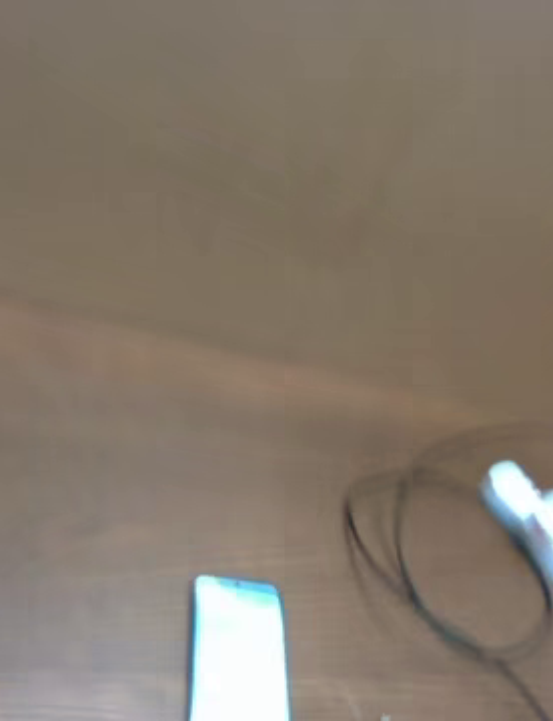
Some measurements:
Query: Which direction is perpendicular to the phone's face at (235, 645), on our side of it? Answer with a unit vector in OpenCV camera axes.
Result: (0.38, -0.68, -0.63)
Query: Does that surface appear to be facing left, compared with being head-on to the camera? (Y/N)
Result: N
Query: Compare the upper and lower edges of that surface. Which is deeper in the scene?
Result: The upper edge.
